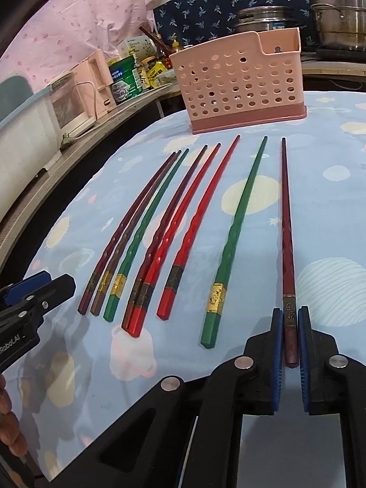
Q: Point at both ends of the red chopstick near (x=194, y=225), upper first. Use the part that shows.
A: (x=239, y=135) and (x=161, y=319)
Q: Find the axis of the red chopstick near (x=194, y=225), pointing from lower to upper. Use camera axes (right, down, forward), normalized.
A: (0.32, -0.77, 0.55)
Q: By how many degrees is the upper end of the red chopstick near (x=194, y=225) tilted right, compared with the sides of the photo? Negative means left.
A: 23
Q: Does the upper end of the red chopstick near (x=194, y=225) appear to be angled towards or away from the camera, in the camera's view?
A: Away.
